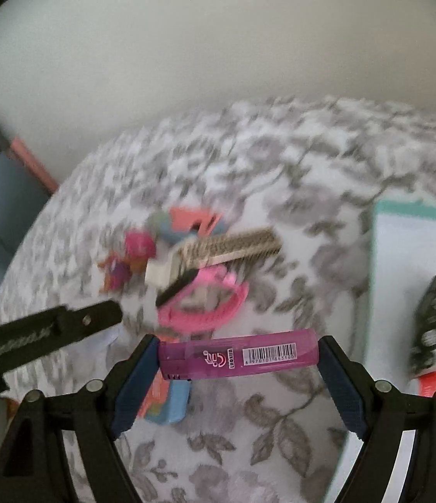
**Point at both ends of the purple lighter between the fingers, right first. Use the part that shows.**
(319, 345) and (158, 362)

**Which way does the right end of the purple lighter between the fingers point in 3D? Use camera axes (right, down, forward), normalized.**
x=0.99, y=-0.12, z=-0.07

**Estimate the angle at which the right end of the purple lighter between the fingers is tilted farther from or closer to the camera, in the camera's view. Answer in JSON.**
{"direction": "closer", "degrees": 2}

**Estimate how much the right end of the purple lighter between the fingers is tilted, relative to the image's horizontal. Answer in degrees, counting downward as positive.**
-6

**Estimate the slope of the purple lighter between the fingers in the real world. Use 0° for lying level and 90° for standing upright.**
15°

